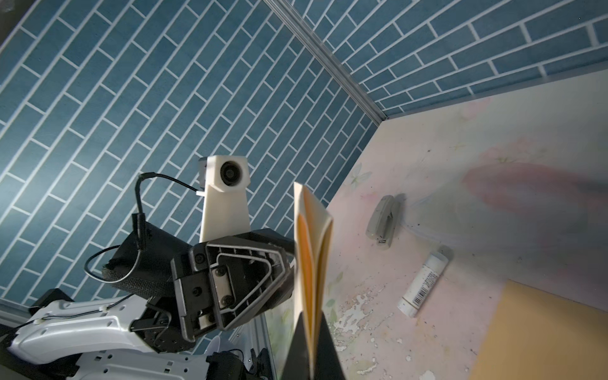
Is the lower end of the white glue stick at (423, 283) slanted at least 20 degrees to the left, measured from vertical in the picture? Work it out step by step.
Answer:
Ends: lower (404, 313); upper (441, 254)
Result: yes
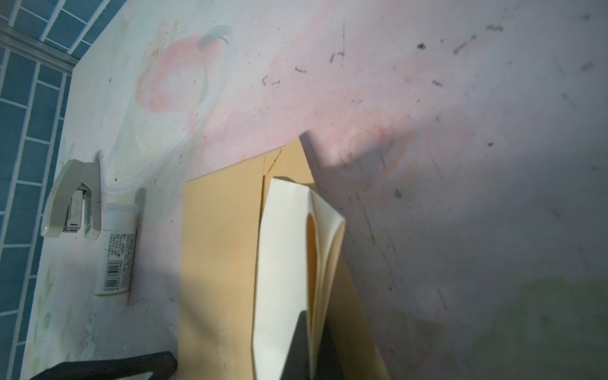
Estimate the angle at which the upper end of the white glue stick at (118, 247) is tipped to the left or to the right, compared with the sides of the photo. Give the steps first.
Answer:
Ends: upper (124, 203); lower (113, 294)
Result: 7 degrees right
